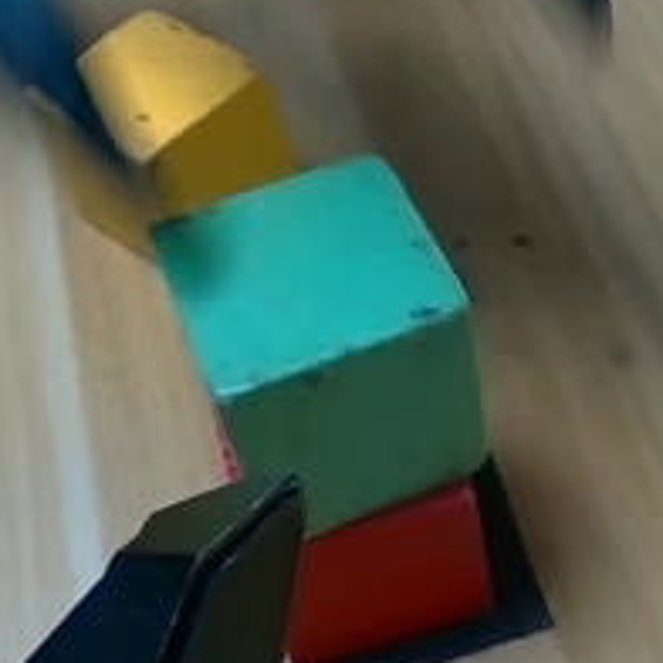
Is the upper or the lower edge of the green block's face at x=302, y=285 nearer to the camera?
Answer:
the lower edge
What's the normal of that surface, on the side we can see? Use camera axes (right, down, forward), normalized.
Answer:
(-0.20, -0.68, -0.70)
